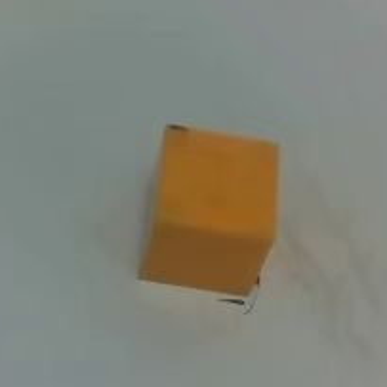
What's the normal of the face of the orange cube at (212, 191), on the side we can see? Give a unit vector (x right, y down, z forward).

x=0.11, y=-0.56, z=-0.82

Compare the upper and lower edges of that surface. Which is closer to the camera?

Lower.

